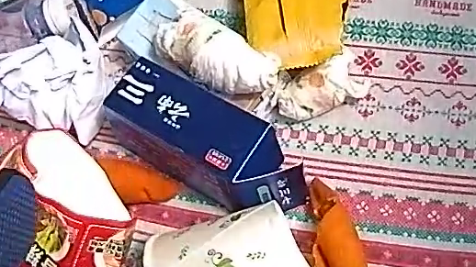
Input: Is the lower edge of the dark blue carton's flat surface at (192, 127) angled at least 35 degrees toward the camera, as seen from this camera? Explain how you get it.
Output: Normal (right, down, forward): x=-0.26, y=-0.39, z=-0.89
Result: No.
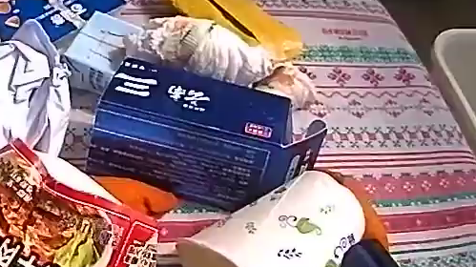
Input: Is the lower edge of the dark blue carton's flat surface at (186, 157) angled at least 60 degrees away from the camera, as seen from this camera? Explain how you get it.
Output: Normal (right, down, forward): x=-0.13, y=0.58, z=-0.81
Result: No.
